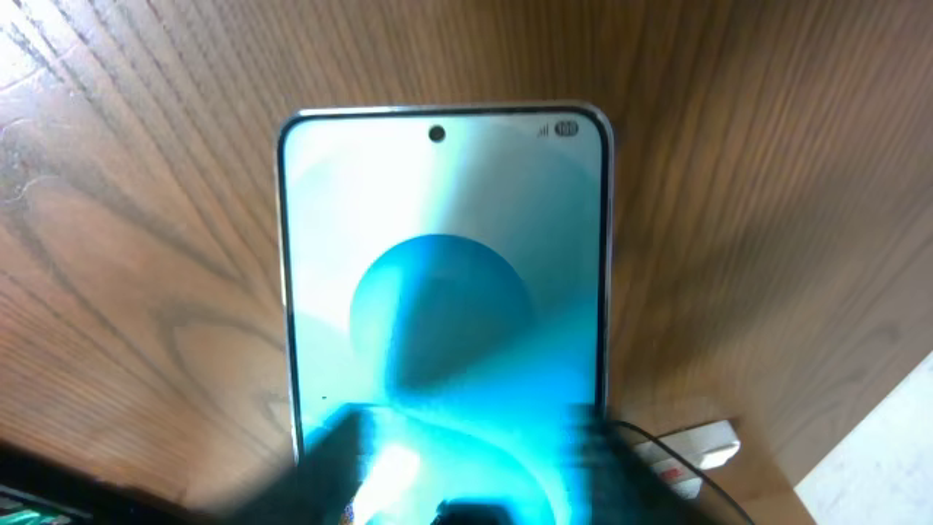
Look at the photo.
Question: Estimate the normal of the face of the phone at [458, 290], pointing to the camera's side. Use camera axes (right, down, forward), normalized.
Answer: (-0.08, 0.17, -0.98)

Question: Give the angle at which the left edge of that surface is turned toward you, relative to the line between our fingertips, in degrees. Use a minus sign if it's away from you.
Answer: -4

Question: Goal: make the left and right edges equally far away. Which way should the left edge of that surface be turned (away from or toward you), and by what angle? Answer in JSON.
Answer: {"turn": "toward", "degrees": 5}

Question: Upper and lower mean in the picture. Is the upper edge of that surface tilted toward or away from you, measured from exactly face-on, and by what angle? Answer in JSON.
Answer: {"direction": "toward", "degrees": 13}

